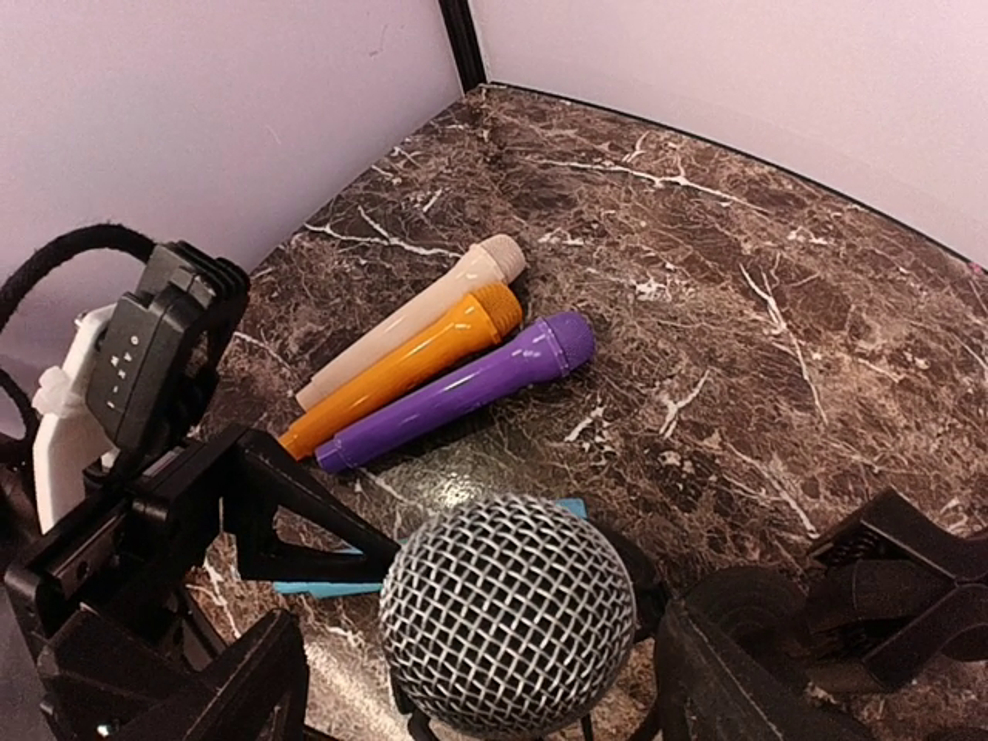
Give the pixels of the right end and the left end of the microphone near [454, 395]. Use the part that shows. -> [589, 326] and [318, 463]
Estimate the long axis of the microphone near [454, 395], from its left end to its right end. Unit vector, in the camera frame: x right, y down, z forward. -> (0.89, -0.45, -0.01)
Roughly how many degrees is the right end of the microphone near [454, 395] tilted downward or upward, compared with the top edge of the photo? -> 27° up.
